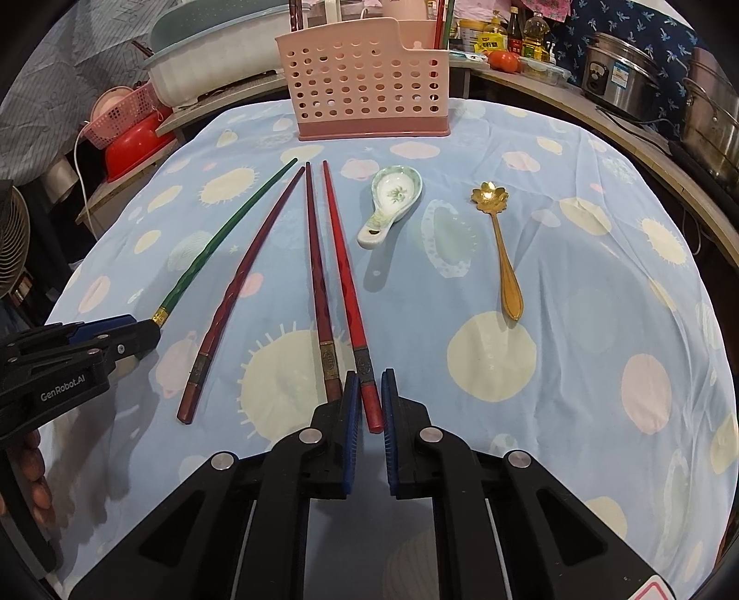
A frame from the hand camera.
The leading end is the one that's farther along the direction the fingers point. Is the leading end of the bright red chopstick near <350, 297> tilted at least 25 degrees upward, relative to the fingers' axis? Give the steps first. Ends: upper <324, 161>; lower <378, 433>
Axis, lower to upper (right, down, forward): [-0.19, -0.78, 0.60]
Fingers: [0.01, -0.22, 0.98]
Result: Yes
